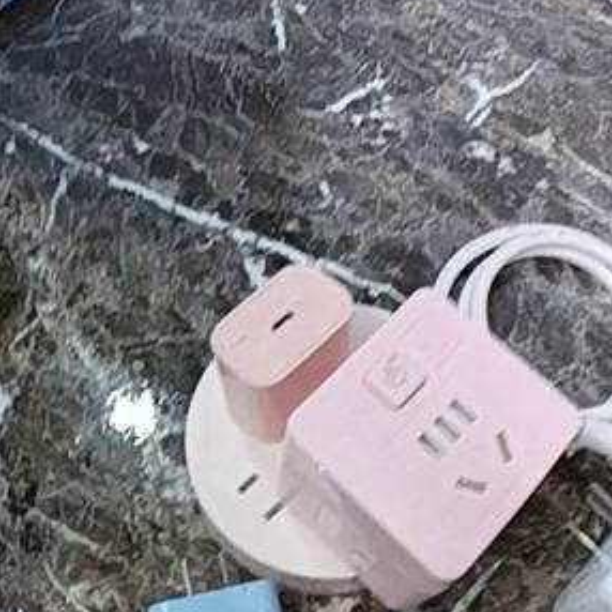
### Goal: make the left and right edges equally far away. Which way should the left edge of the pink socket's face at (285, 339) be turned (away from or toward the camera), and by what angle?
0 degrees

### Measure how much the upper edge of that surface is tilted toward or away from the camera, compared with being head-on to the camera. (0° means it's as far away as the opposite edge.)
Away from the camera by 30 degrees

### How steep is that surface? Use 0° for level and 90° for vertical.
0 degrees

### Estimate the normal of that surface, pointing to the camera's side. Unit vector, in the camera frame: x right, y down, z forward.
[0.02, -0.53, -0.85]

